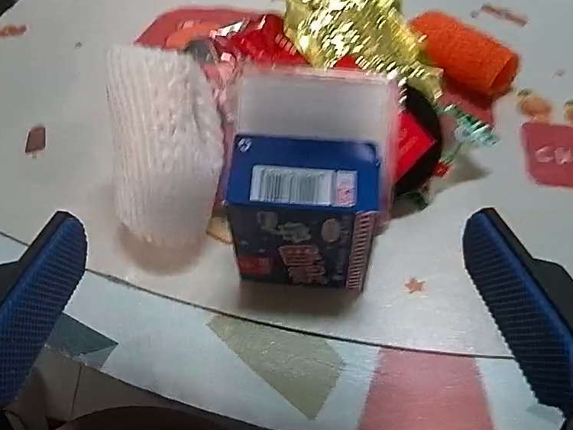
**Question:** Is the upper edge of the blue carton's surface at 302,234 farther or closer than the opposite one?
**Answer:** closer

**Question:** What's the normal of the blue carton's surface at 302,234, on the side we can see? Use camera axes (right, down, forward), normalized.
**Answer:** [-0.12, 0.78, -0.61]

